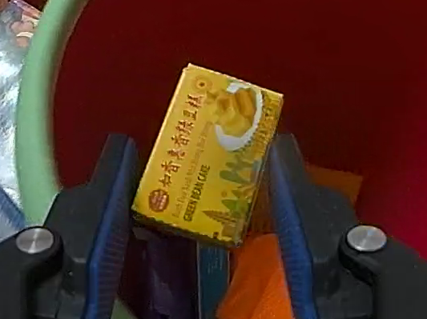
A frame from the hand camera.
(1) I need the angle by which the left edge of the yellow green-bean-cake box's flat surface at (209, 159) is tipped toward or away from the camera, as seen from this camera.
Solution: Toward by 4 degrees.
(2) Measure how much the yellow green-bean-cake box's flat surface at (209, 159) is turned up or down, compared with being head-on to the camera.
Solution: Up by 10 degrees.
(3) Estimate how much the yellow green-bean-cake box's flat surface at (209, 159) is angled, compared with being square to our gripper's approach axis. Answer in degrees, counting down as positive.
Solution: -41
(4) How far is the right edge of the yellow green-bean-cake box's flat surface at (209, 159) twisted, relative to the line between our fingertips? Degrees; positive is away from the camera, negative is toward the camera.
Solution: 3
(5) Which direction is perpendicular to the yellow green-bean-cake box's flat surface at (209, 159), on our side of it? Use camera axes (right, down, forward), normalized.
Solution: (0.08, -0.17, -0.98)
